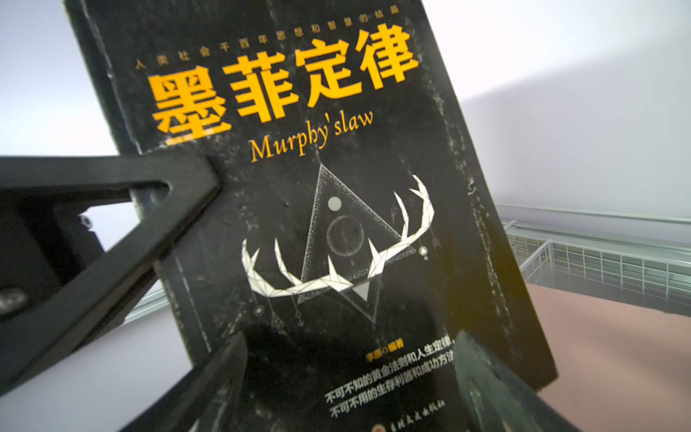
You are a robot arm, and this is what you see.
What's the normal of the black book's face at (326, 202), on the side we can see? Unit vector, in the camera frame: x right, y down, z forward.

[0.17, -0.04, -0.98]

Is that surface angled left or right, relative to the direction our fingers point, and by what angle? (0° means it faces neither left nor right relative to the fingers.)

11 degrees right

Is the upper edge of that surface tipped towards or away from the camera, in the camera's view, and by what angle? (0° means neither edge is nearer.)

6 degrees away from the camera

